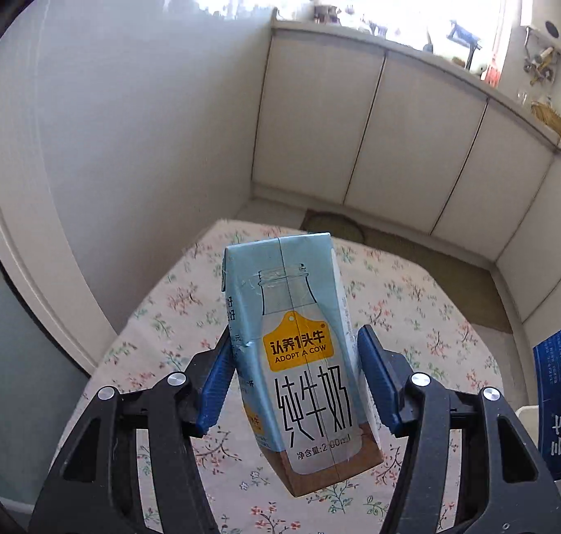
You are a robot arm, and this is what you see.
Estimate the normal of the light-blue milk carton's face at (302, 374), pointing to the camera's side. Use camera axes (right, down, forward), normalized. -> (0.14, -0.27, -0.95)
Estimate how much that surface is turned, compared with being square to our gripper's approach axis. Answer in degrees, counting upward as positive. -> 31
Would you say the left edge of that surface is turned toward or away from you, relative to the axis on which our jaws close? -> Toward me.
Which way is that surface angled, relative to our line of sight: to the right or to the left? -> To the right.
